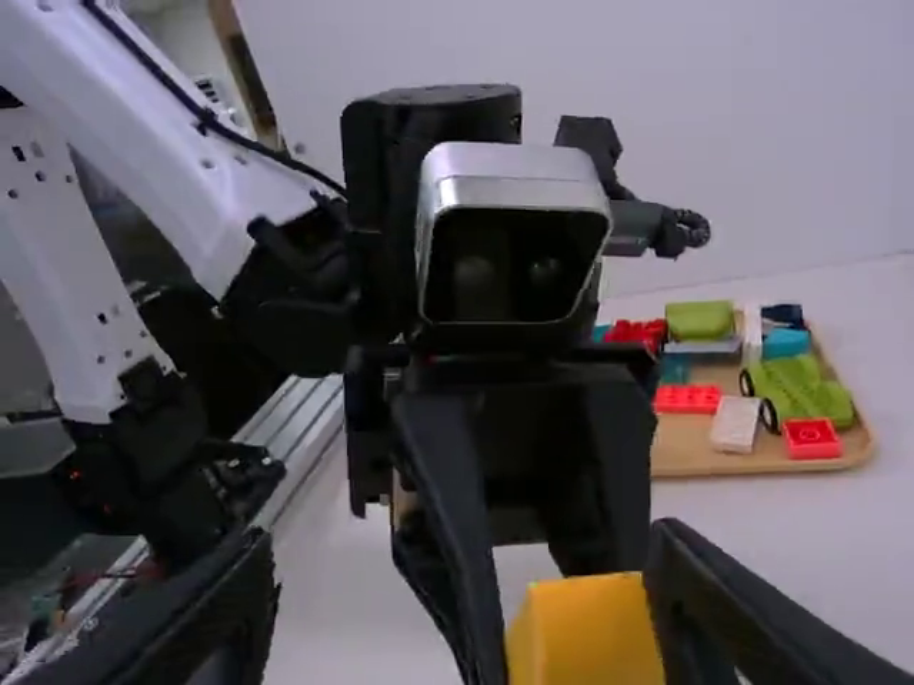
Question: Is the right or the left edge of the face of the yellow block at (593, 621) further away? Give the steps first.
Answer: Normal (right, down, forward): [0.09, -0.47, -0.88]
Result: the right edge

